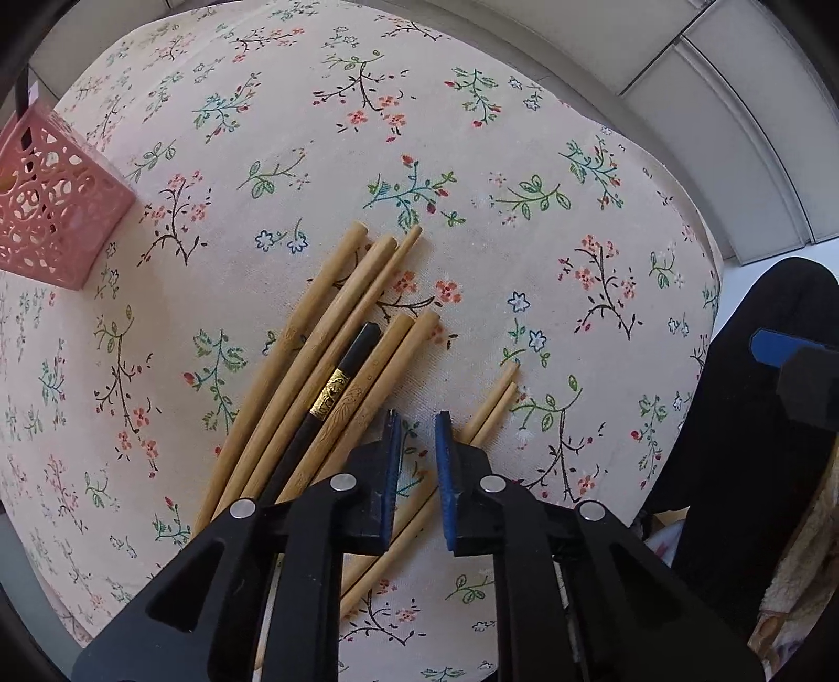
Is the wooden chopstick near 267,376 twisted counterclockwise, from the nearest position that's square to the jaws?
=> No
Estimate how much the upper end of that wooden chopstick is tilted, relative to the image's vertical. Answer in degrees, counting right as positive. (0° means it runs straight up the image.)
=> 28
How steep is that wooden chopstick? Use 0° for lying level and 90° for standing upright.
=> 0 degrees
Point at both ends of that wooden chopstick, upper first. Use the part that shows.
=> 362,224 and 197,538
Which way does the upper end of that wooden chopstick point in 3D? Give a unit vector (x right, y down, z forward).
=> (0.50, -0.86, 0.13)
